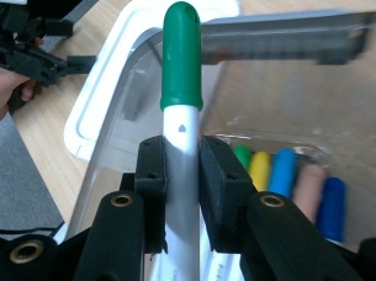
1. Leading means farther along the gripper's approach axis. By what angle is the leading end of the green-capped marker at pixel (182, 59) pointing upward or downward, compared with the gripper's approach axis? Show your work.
Ends: upper (183, 2); lower (180, 109)
Axis, lower to upper (right, down, forward): x=0.02, y=-0.98, z=0.18
Fingers: x=-0.12, y=-0.28, z=0.95
Result: up by 63°
